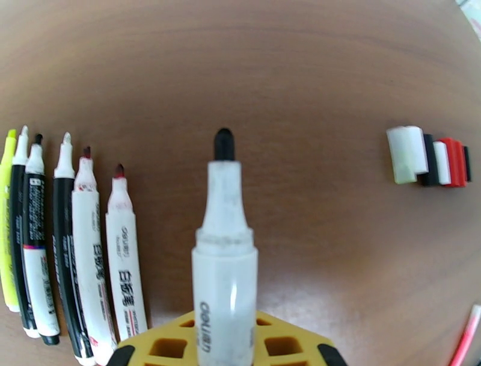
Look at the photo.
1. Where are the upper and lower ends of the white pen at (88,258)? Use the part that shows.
(86,147) and (110,365)
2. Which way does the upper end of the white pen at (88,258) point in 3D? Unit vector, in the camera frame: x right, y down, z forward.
x=-0.08, y=-0.99, z=0.15
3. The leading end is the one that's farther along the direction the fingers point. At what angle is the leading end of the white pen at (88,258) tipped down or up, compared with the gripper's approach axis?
56 degrees up
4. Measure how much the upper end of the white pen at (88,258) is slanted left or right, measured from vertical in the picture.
6 degrees left
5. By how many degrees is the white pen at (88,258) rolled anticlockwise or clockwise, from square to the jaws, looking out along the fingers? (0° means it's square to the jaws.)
5 degrees anticlockwise
